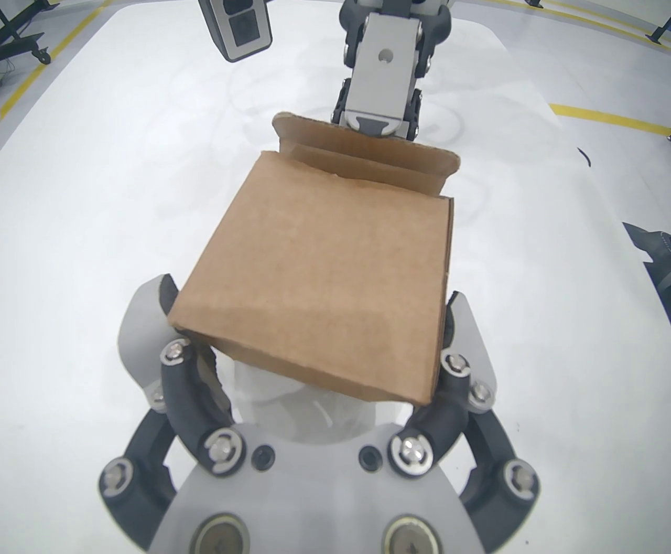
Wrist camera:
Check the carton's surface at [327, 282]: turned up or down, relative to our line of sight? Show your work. Normal (right, down, forward): x=0.09, y=-0.46, z=-0.88
Result: up
